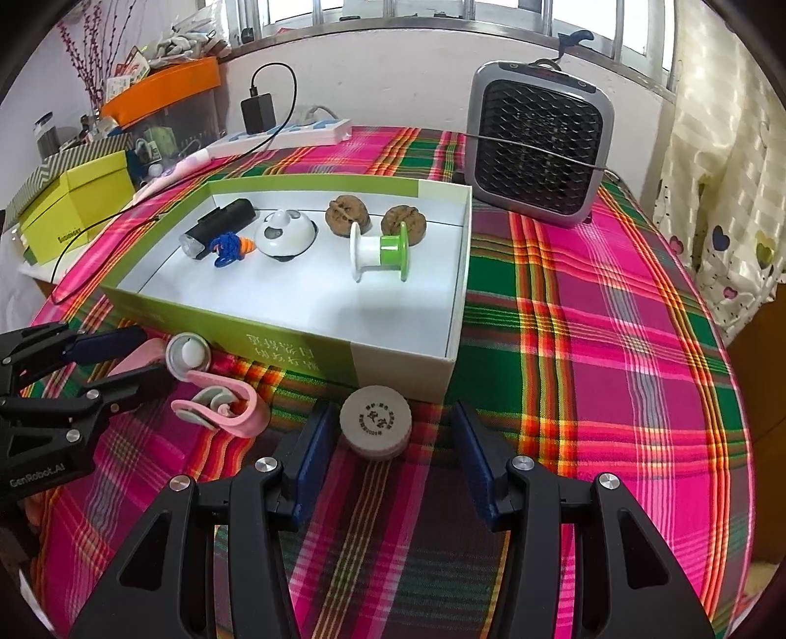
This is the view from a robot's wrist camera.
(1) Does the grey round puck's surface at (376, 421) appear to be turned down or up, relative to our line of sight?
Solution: Up
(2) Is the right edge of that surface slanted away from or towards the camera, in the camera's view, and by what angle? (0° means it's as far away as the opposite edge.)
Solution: 5 degrees towards
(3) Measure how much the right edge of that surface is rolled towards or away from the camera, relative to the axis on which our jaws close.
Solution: 2 degrees towards
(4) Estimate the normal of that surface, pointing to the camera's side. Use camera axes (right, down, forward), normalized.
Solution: x=-0.03, y=-0.62, z=-0.78
